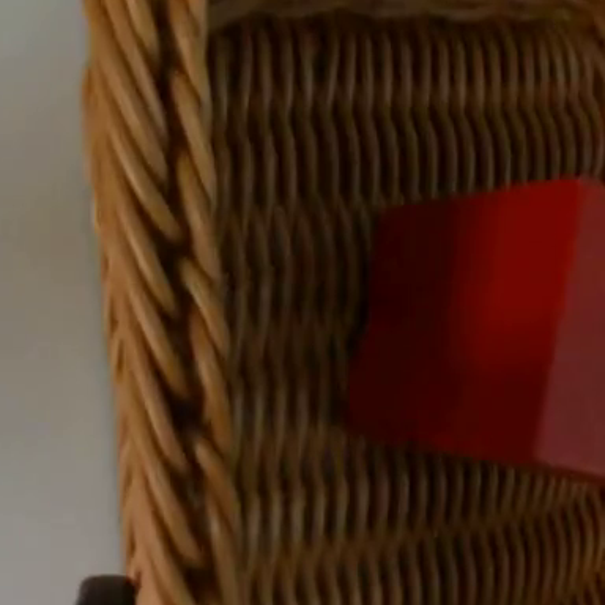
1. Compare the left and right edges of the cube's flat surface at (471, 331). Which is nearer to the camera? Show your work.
Normal (right, down, forward): (-0.74, -0.22, -0.63)
Result: right
